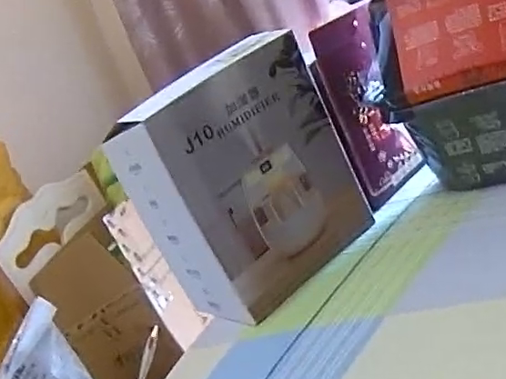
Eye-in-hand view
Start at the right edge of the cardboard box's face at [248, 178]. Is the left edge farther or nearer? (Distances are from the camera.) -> Nearer.
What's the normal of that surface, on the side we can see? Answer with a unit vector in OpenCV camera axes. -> x=0.43, y=-0.02, z=-0.90
